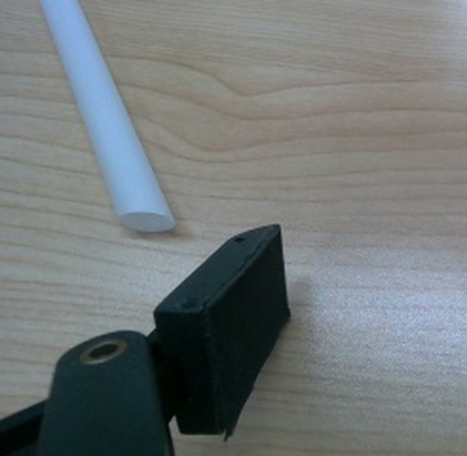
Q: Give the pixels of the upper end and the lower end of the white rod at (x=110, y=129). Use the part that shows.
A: (x=58, y=0) and (x=151, y=235)
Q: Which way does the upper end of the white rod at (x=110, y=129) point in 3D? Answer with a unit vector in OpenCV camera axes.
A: (-0.35, -0.73, 0.58)
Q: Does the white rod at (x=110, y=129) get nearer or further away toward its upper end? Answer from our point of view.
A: further away
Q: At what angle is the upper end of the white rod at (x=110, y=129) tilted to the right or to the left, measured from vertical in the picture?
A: 22° left
